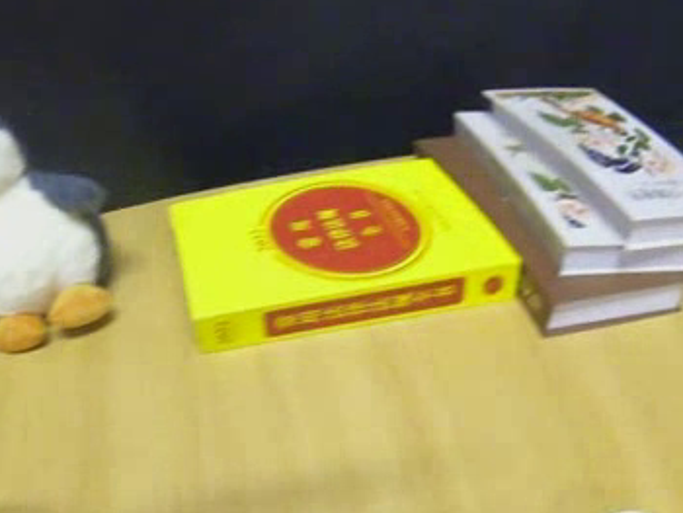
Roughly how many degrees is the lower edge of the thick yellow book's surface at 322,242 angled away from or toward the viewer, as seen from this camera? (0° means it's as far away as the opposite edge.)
toward the viewer by 54 degrees
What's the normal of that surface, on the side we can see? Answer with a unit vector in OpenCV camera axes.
[-0.04, -0.79, -0.61]
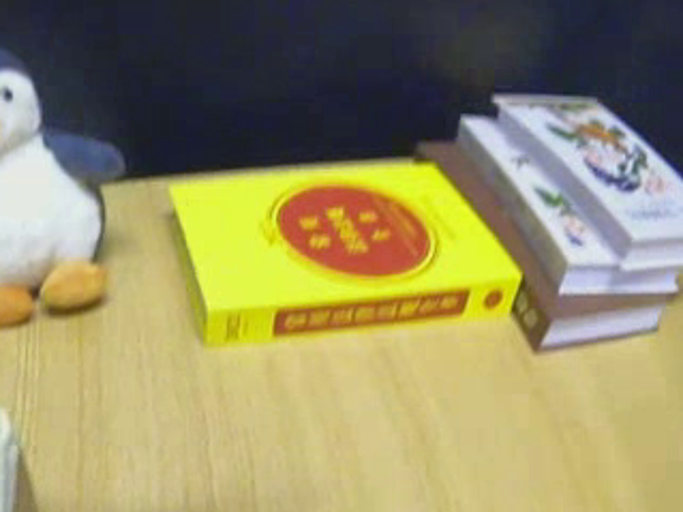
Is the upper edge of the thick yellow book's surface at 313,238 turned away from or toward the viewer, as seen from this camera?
away from the viewer
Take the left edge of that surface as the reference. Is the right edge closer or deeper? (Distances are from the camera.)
deeper
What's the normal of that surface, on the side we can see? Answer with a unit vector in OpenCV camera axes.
[0.14, -0.79, -0.60]
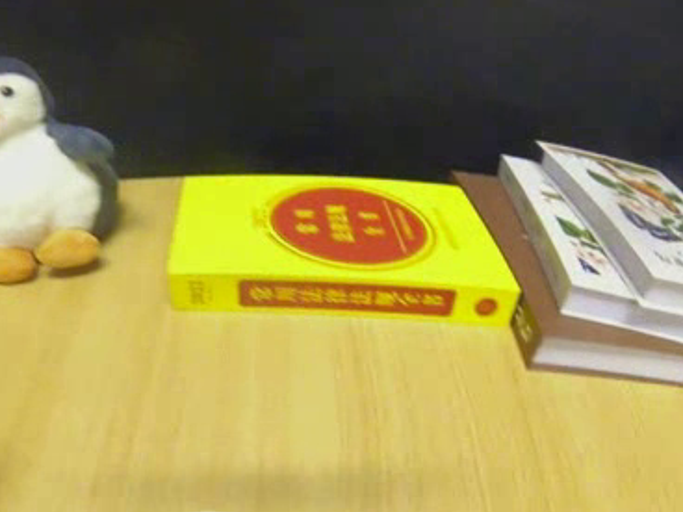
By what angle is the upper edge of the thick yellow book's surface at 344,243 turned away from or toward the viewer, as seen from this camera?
away from the viewer by 57 degrees
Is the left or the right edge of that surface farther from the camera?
the right edge
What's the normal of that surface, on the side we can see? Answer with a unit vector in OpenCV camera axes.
[0.08, -0.82, -0.57]
